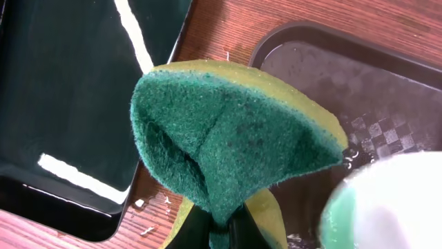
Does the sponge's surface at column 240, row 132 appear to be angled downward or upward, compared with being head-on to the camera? Down
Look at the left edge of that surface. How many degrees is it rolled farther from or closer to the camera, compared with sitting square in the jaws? Farther by 6 deg
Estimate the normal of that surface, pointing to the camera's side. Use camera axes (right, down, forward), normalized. [-0.10, 0.29, -0.95]
